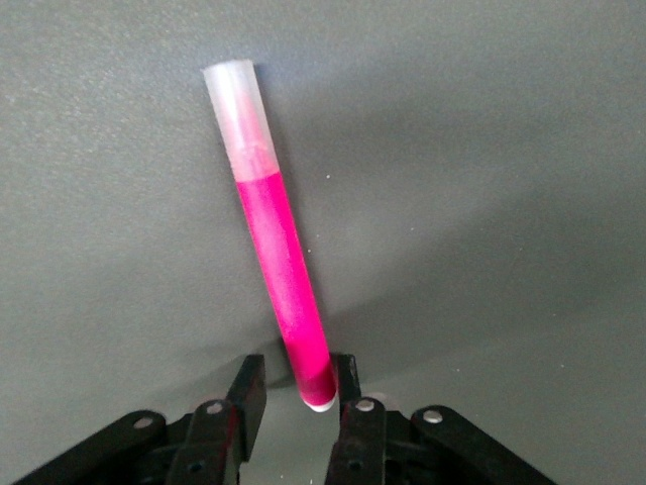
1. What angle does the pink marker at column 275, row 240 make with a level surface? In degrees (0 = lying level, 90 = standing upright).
3°.
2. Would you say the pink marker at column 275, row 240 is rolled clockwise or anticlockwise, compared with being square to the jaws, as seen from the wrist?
Anticlockwise.
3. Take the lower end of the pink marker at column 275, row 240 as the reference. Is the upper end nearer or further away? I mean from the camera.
Nearer.
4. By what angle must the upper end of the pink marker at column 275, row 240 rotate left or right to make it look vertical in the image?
Turn it right by 16°.
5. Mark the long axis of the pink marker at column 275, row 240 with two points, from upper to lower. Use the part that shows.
column 224, row 62 and column 325, row 410
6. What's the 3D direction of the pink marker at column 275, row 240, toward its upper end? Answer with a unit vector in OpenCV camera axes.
(-0.24, -0.93, -0.28)
